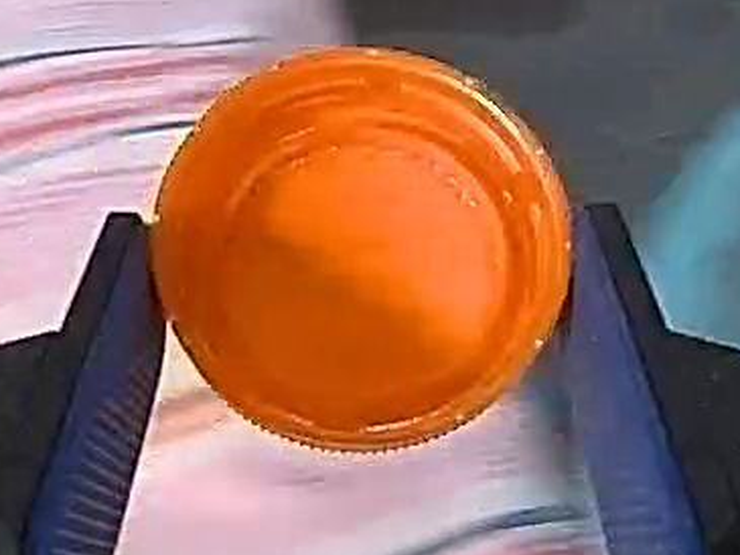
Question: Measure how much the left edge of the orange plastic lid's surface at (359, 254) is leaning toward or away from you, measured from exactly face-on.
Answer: 0°

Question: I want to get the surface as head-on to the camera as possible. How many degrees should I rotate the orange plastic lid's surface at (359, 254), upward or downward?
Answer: turn it 4° down

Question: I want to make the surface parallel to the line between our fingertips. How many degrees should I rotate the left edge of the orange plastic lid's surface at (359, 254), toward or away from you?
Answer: turn it 1° toward me

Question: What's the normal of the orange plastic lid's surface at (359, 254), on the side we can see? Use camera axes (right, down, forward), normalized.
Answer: x=0.01, y=-0.06, z=-1.00

